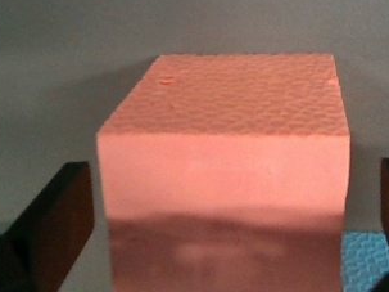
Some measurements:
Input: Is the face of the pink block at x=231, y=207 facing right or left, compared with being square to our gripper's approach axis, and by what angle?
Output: Left by 3°
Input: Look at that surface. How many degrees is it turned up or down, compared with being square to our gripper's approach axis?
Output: Down by 2°
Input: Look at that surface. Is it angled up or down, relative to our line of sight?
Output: Down
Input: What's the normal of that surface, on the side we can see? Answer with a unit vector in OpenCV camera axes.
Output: [-0.18, 0.45, -0.87]
